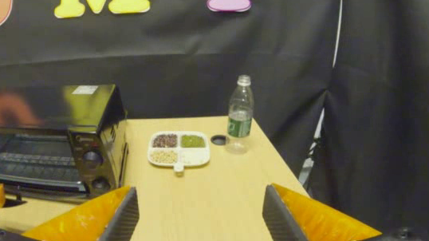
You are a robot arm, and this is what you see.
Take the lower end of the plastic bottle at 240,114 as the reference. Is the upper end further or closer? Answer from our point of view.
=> Closer.
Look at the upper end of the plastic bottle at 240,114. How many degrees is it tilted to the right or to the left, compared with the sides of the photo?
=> 6 degrees right.
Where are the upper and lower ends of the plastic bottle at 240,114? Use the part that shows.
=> 244,75 and 236,153
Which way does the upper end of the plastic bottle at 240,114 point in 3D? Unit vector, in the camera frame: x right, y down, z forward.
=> x=0.06, y=-0.95, z=-0.29
